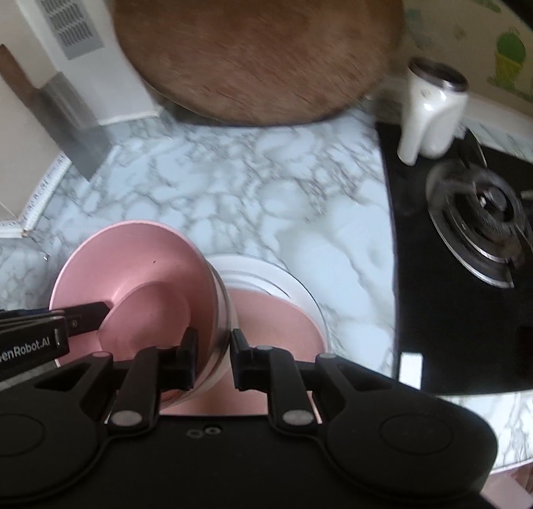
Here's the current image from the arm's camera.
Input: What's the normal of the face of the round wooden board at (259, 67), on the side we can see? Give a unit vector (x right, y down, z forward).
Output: x=-0.04, y=0.89, z=-0.45
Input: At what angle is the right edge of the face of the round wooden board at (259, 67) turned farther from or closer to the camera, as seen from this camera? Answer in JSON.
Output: {"direction": "closer", "degrees": 1}
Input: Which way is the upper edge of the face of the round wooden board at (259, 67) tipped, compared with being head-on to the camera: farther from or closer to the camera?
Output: Closer.
